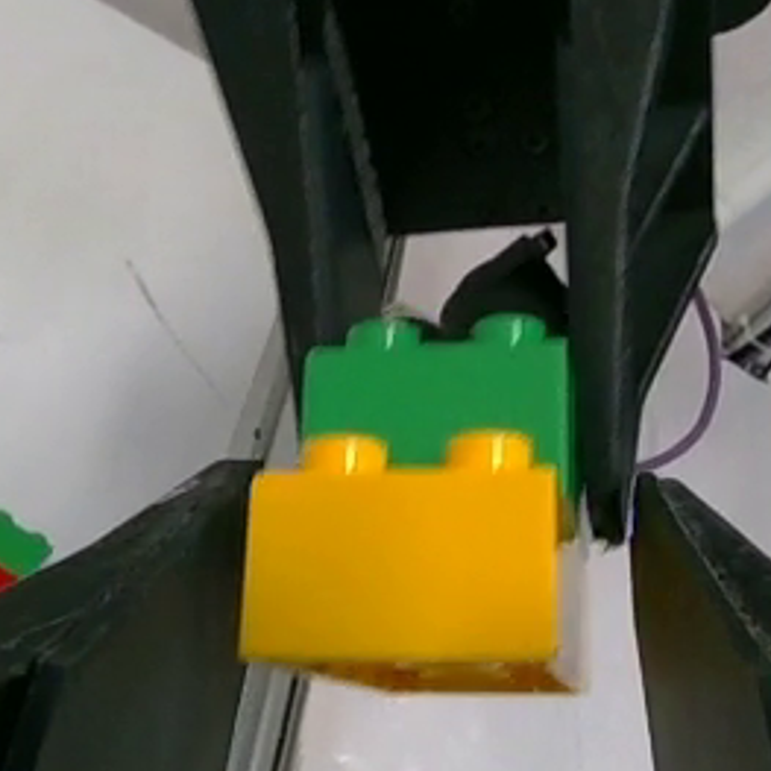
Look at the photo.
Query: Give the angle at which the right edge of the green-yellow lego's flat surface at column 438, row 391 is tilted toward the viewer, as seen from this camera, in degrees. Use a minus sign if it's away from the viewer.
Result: 9
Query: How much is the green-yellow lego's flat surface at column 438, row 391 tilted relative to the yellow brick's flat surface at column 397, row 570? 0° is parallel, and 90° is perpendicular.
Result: 3 degrees
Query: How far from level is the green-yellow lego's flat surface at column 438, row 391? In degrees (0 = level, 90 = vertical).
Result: 43 degrees
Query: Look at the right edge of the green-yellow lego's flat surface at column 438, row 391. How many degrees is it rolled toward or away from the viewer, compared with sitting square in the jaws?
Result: 6 degrees toward
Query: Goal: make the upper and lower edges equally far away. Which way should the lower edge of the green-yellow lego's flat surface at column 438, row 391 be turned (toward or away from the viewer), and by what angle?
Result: Turn it 24 degrees away from the viewer
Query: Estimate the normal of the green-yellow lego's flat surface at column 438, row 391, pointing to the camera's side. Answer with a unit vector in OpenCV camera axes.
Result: (-0.18, -0.41, -0.90)
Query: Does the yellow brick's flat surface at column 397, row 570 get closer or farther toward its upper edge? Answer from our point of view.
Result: Farther
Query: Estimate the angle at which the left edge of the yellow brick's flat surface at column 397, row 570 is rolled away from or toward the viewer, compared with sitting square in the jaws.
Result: 6 degrees away
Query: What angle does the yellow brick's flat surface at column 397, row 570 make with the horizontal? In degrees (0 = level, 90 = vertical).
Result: 45 degrees
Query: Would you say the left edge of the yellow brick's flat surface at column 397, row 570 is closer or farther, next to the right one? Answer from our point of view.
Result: Farther
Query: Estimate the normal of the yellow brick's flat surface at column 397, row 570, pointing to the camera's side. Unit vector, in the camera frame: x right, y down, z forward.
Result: (-0.18, -0.35, -0.92)
